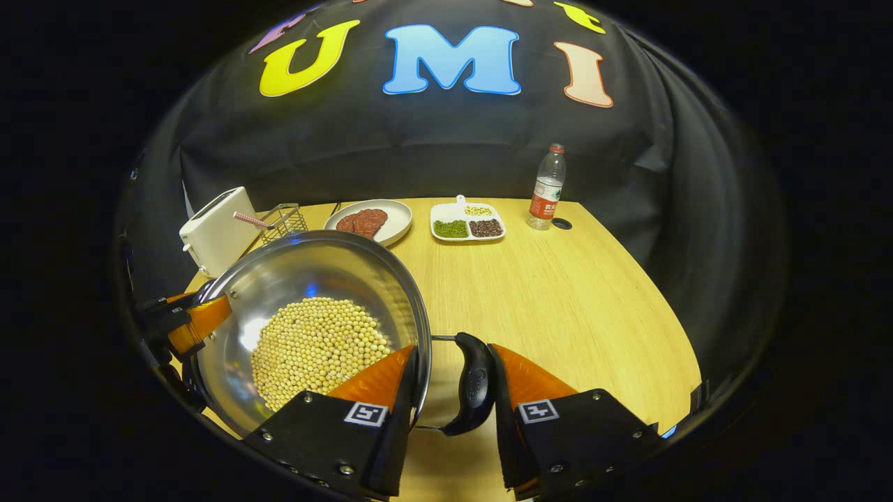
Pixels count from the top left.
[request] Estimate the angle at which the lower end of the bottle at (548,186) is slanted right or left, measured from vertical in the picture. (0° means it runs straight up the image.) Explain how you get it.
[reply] Ends: lower (536,228); upper (557,143)
Result: left by 13°
